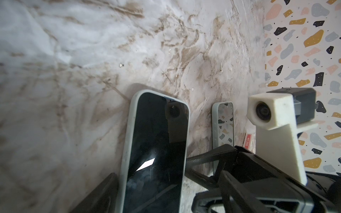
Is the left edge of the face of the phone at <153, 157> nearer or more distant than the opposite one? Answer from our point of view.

Nearer.

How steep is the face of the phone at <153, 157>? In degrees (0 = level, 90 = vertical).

2 degrees.

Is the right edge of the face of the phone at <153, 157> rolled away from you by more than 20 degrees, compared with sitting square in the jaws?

Yes.

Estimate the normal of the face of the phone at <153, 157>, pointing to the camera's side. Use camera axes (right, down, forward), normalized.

[0.68, 0.00, -0.73]

